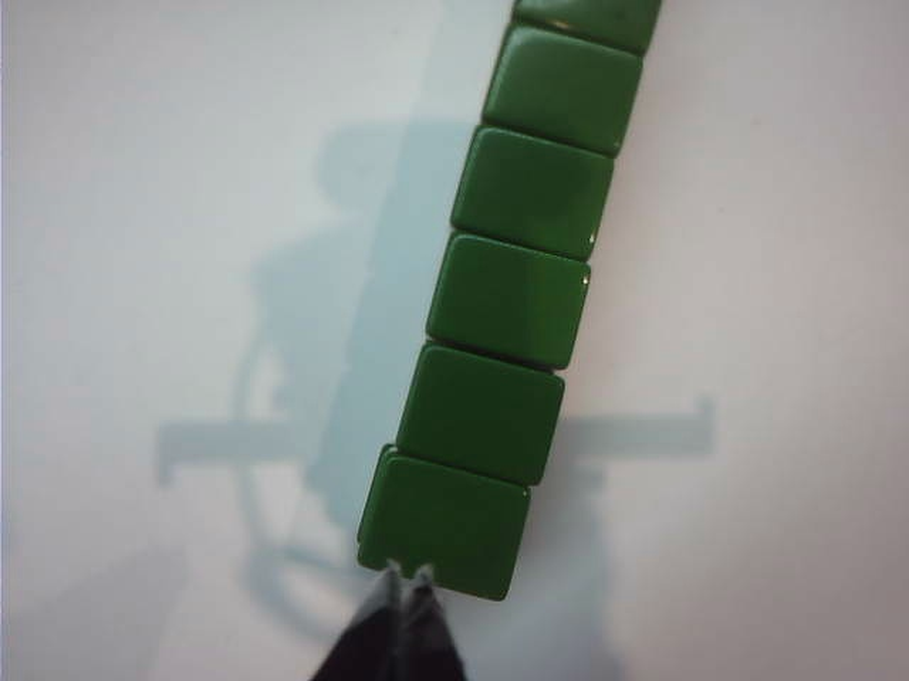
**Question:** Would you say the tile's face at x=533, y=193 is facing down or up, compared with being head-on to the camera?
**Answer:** up

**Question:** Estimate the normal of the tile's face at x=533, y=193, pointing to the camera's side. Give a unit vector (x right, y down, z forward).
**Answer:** x=0.03, y=-0.09, z=-1.00

